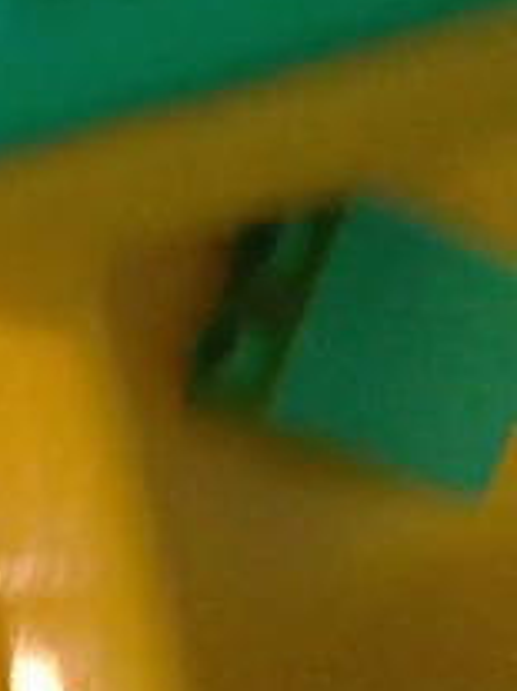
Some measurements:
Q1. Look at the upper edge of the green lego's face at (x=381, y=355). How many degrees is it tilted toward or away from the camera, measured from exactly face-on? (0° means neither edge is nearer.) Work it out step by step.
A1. Normal (right, down, forward): (0.68, 0.04, -0.73)
Result: 5 deg toward

